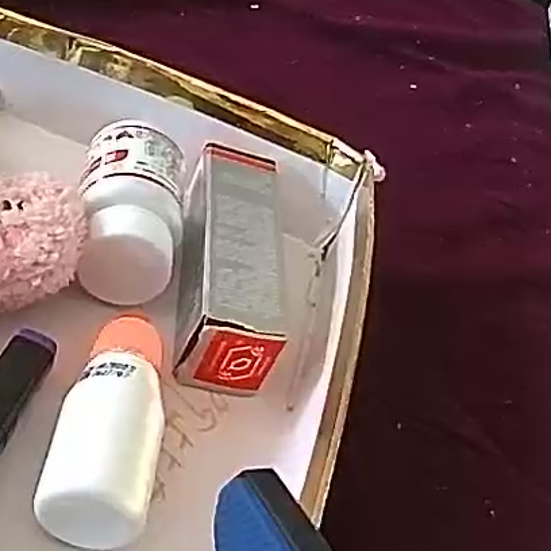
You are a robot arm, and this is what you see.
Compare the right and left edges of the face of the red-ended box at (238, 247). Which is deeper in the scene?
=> The right edge
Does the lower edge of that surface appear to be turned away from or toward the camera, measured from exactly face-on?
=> Toward the camera
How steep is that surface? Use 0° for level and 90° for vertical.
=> 1 degree
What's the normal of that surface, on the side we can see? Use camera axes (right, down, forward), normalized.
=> [0.37, -0.71, -0.60]
